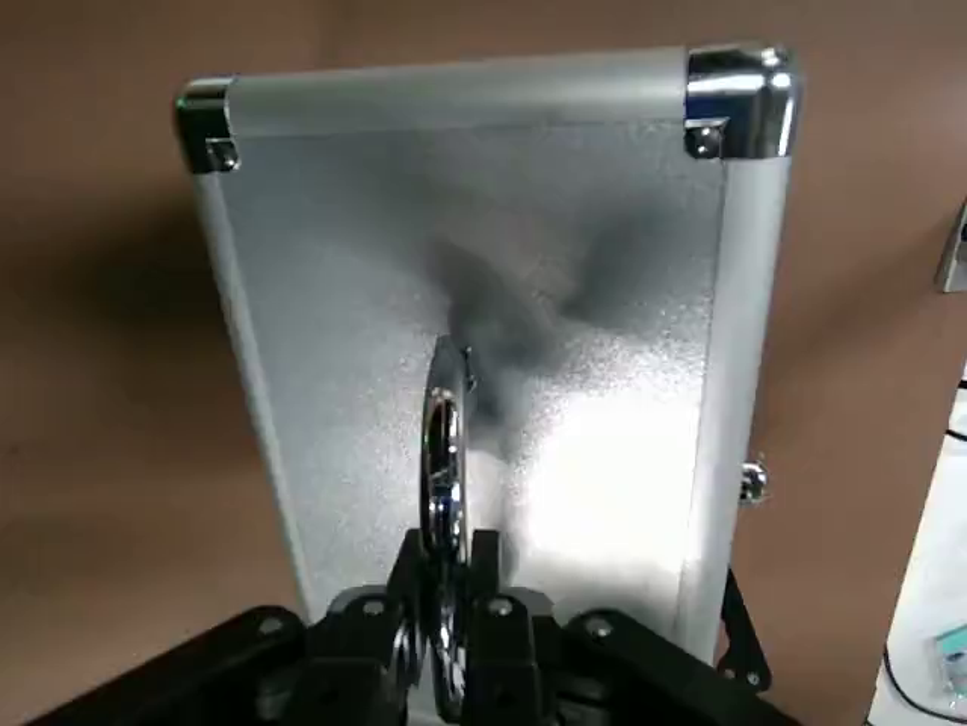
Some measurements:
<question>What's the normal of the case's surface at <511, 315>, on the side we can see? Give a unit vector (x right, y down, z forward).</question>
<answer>(-0.16, 0.42, -0.89)</answer>
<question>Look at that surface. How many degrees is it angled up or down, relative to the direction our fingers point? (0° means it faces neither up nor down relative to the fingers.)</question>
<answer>19 degrees down</answer>
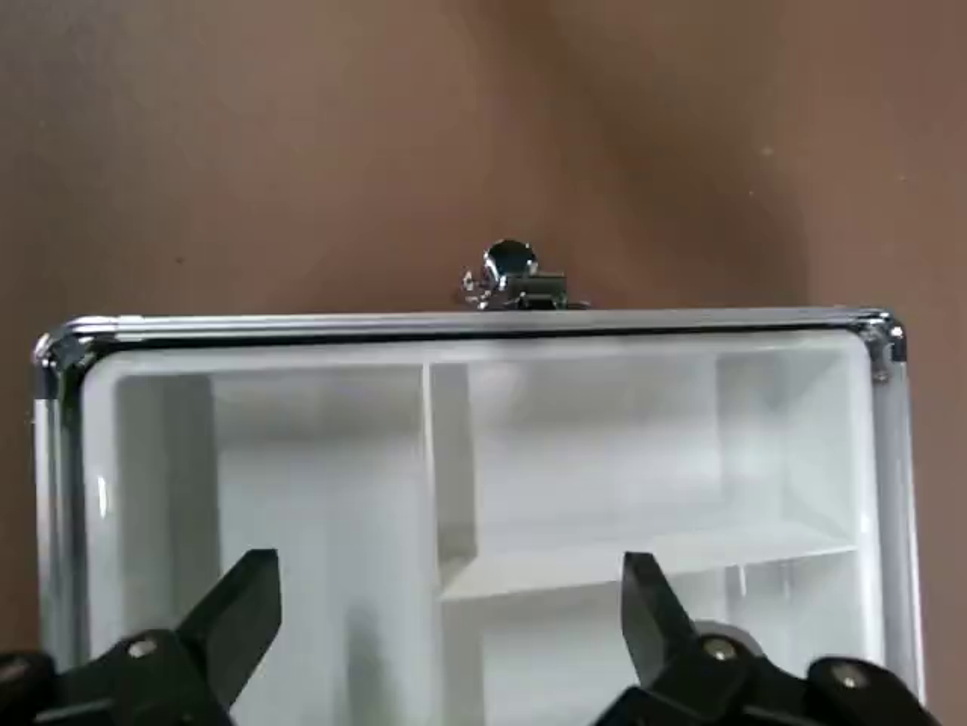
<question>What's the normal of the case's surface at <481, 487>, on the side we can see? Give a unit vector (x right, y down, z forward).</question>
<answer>(0.15, -0.02, -0.99)</answer>
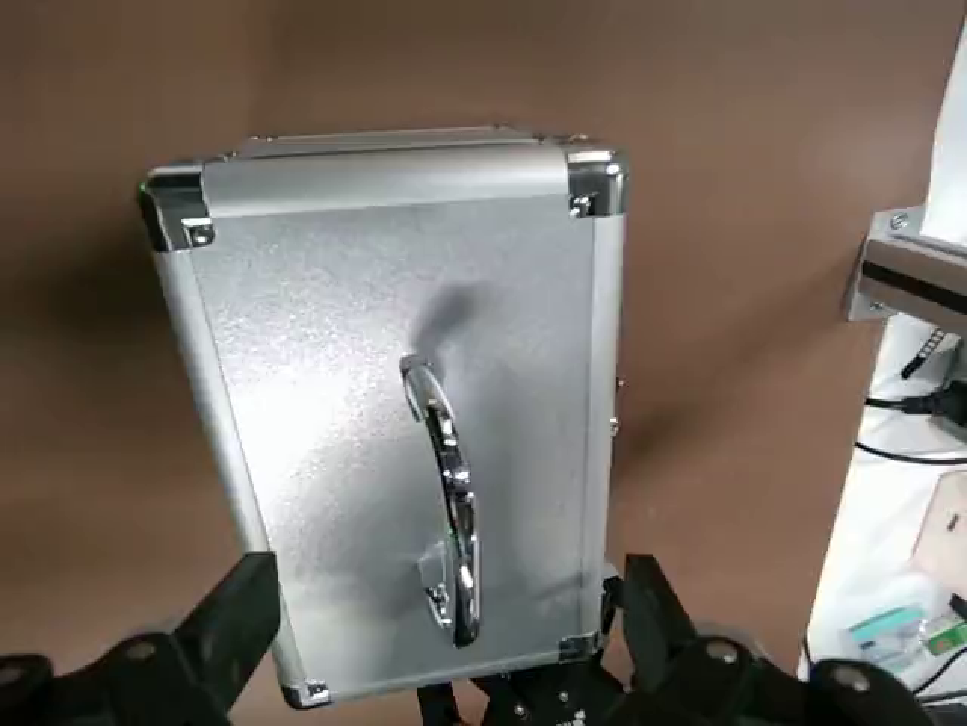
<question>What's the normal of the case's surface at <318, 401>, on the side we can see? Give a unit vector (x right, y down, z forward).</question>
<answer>(0.17, 0.39, -0.90)</answer>
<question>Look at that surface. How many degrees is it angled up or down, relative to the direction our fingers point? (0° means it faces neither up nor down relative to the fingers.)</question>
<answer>17 degrees down</answer>
